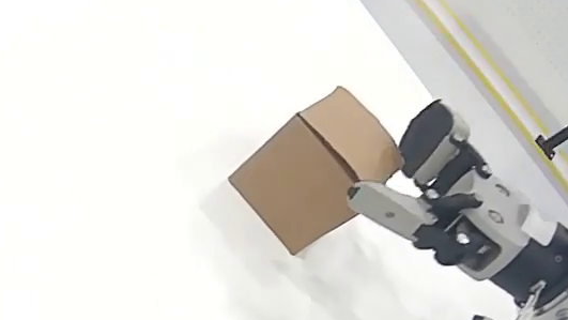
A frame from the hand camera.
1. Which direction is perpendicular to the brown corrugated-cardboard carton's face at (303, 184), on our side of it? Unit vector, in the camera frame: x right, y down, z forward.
x=-0.37, y=0.37, z=-0.85
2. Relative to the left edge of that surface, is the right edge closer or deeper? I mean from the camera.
closer
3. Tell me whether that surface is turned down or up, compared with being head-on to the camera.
down
